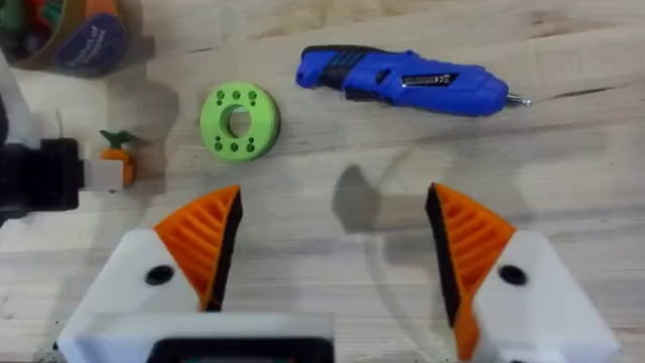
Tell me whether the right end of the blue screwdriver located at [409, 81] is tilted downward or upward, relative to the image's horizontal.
Down
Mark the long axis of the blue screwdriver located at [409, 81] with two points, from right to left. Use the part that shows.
[531, 103] and [298, 61]
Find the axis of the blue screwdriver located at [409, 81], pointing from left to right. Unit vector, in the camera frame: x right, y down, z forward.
[0.94, 0.24, -0.25]
